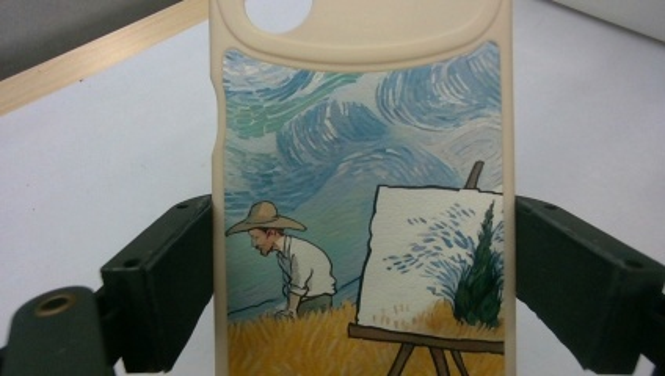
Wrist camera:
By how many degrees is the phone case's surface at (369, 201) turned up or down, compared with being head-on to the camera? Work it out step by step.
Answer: Normal (right, down, forward): [0.00, -0.04, -1.00]
Result: 0°.
